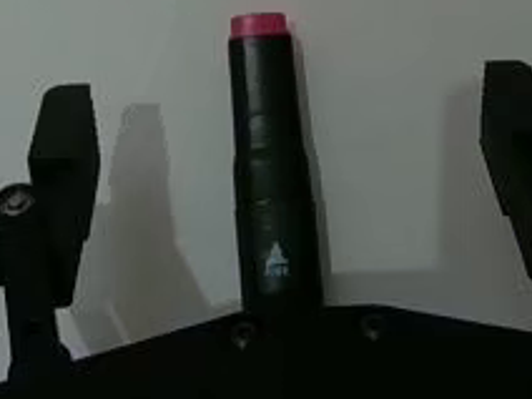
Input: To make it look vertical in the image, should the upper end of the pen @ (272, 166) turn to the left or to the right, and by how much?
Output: turn it 4 degrees to the right
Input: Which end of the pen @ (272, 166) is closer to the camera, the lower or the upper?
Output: the lower end
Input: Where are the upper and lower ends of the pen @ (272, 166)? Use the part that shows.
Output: (260, 14) and (284, 333)
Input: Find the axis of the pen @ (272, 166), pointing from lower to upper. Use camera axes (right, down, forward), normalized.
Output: [-0.07, -0.99, 0.14]
